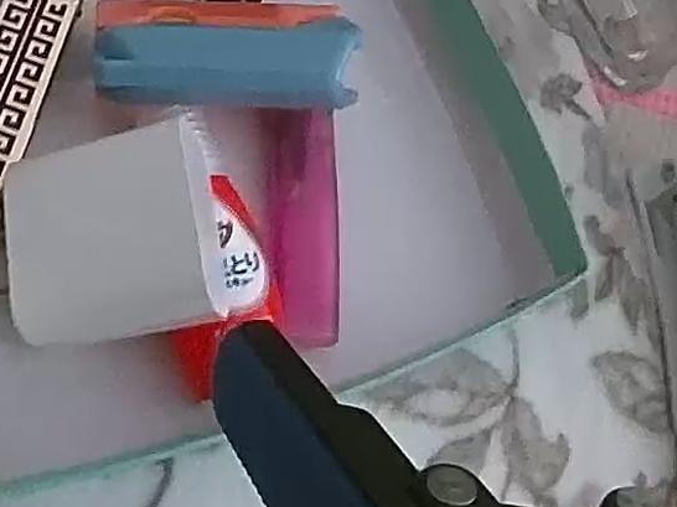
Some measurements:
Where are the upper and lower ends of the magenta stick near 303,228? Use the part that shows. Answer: 296,107 and 304,349
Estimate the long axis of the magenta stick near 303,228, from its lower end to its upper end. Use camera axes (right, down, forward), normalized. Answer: (-0.07, -0.93, 0.37)
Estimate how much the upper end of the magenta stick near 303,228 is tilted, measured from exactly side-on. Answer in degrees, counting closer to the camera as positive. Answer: -24
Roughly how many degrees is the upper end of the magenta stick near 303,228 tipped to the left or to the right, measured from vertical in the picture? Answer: To the left by 2 degrees
